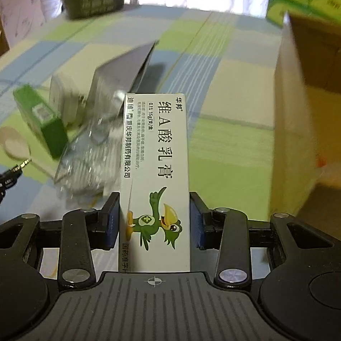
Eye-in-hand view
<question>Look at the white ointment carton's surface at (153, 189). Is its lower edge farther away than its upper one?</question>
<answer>No</answer>
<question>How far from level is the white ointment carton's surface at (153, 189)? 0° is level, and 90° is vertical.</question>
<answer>21 degrees</answer>
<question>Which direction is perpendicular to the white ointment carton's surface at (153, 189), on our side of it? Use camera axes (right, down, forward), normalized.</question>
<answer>[0.04, -0.27, -0.96]</answer>
